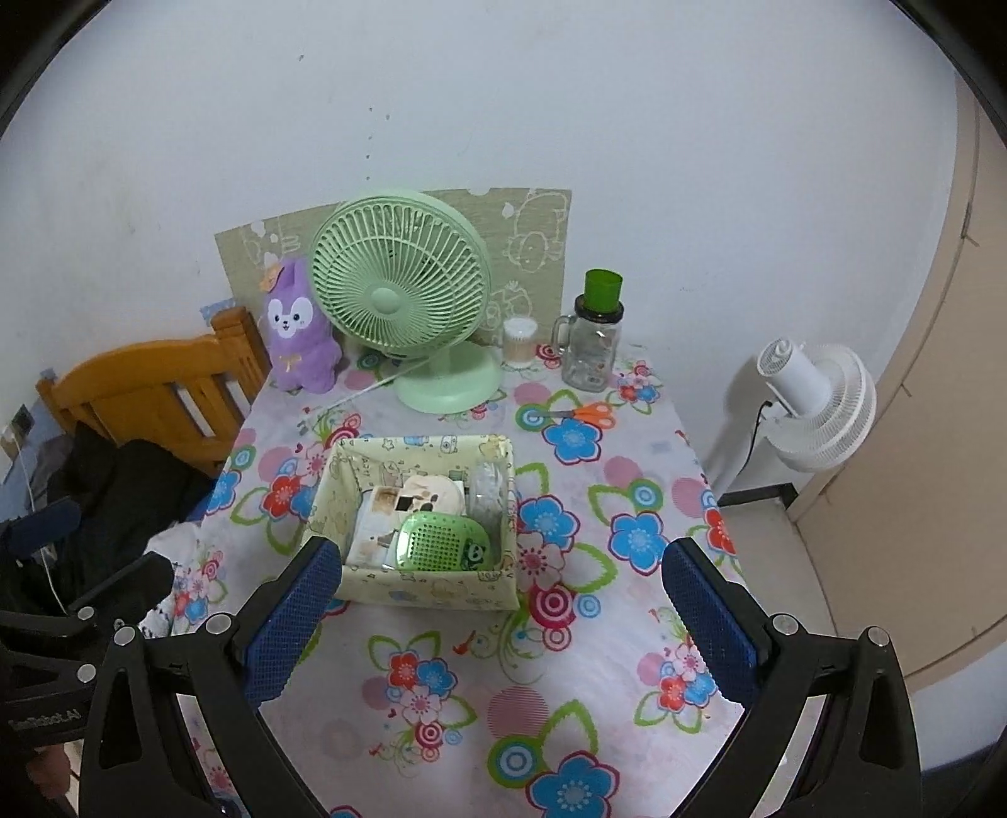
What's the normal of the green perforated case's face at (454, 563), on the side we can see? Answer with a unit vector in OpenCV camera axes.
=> x=0.17, y=-0.35, z=-0.92
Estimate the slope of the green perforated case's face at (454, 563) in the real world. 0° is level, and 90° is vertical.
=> 27 degrees.
